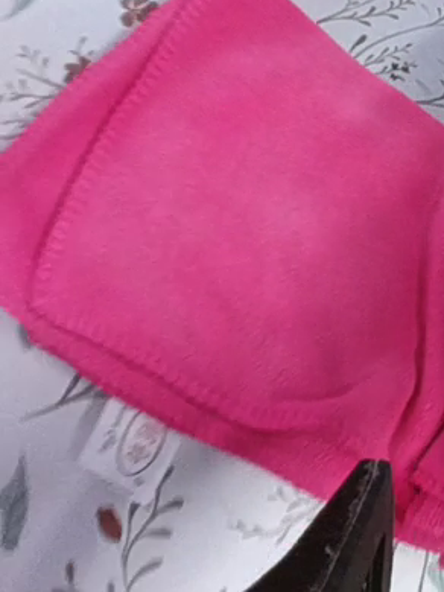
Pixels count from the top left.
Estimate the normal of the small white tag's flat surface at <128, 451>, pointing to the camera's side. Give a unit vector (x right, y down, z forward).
x=0.10, y=-0.19, z=-0.98
